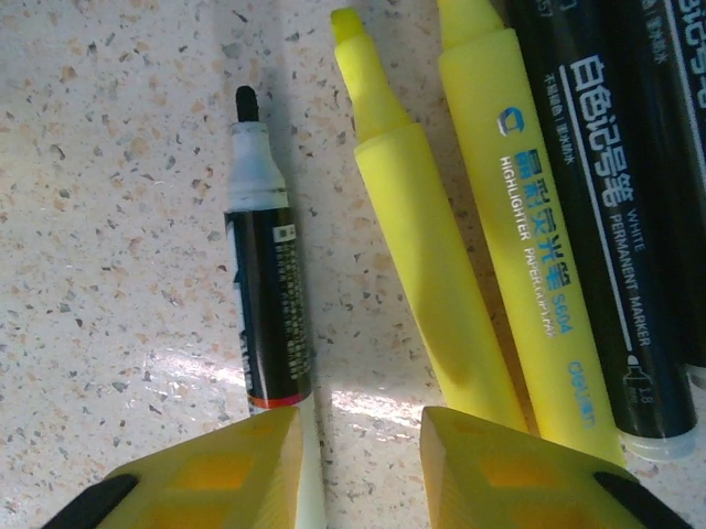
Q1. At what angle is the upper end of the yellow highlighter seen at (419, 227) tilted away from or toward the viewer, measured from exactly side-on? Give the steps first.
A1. Ends: upper (341, 8); lower (493, 438)
Axis, lower to upper (right, down, forward): (-0.35, -0.93, -0.12)
Result: 7 deg toward the viewer

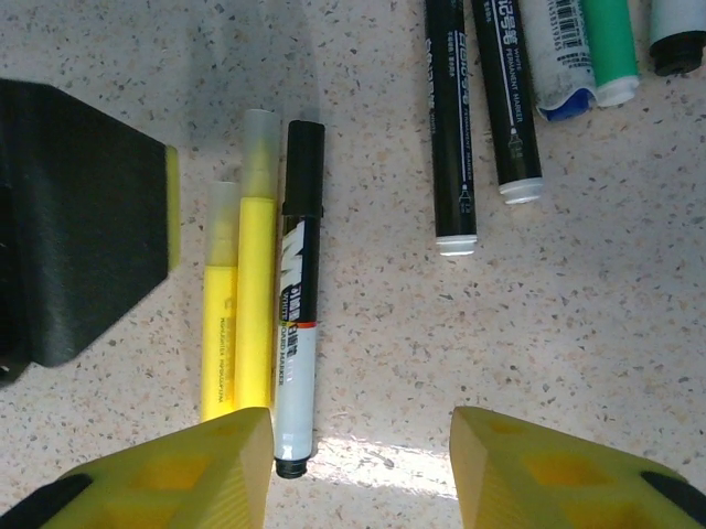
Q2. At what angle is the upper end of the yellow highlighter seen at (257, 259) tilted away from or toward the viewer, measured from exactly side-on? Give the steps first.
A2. Ends: upper (263, 110); lower (252, 408)
Axis, lower to upper (right, down, forward): (0.05, -1.00, -0.04)
Result: 3 deg toward the viewer

